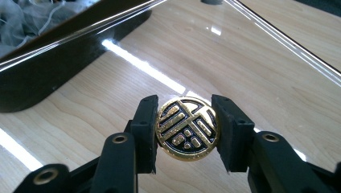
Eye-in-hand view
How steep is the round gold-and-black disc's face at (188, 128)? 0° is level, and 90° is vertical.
10°
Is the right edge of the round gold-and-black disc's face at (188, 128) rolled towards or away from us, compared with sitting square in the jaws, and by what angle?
1° towards
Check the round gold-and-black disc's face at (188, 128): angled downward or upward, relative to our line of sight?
up
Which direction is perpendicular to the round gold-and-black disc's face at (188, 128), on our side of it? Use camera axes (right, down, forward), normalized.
(-0.01, -0.34, -0.94)
